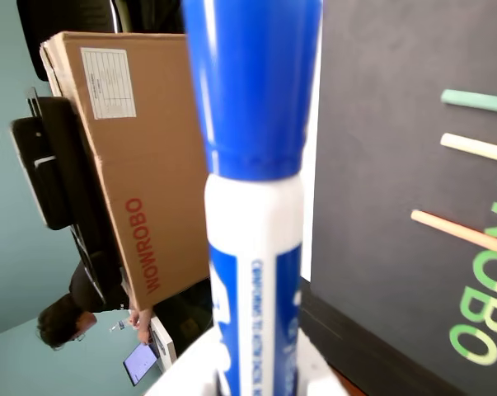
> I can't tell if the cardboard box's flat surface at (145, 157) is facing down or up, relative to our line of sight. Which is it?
Down.
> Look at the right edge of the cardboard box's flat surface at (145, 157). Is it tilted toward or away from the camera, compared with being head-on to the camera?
Away from the camera.
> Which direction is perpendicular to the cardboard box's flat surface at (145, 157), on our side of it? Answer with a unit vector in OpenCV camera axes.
(0.56, 0.32, -0.76)
